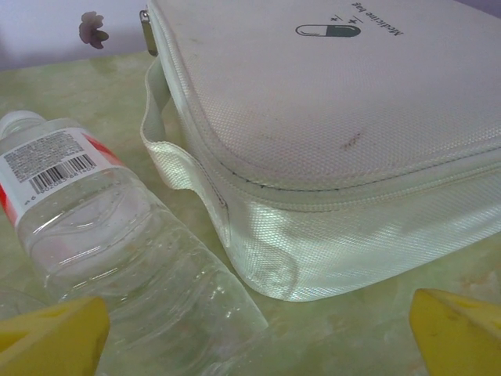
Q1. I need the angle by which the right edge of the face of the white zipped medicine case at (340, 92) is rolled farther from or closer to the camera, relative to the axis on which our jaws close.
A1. Farther from the camera by 1°

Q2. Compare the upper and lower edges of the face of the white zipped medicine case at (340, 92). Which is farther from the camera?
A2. The upper edge

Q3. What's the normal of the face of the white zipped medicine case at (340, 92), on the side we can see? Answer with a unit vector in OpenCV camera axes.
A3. [-0.01, -0.69, -0.73]

